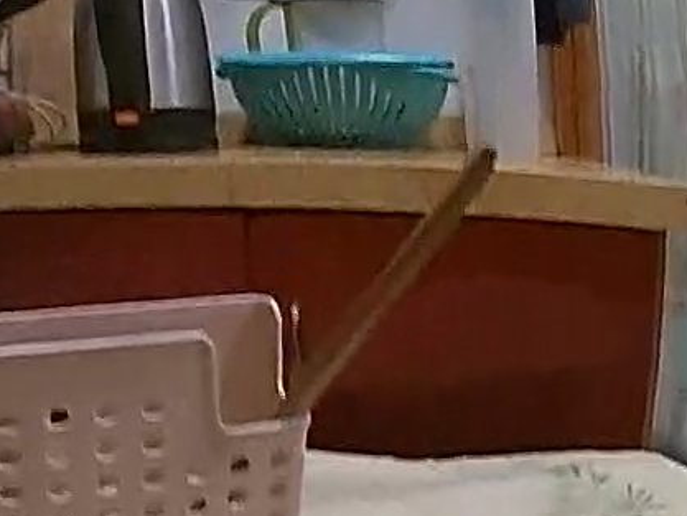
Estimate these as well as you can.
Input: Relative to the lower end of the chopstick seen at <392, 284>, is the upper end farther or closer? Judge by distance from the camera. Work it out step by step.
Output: Ends: upper <494, 151>; lower <285, 414>
Axis, lower to upper (right, down, forward): [0.61, -0.76, -0.21]
Result: Closer.
